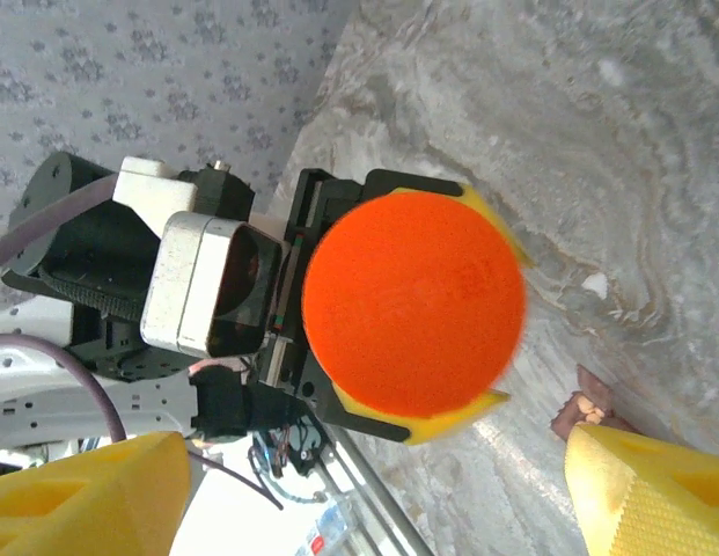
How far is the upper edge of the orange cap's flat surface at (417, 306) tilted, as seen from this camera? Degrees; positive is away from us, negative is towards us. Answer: 0
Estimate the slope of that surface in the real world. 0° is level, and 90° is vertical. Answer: 35 degrees
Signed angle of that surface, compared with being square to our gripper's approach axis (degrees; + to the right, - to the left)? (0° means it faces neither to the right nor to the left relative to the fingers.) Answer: -13
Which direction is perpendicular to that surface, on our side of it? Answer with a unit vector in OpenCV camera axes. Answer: [-0.23, -0.06, -0.97]
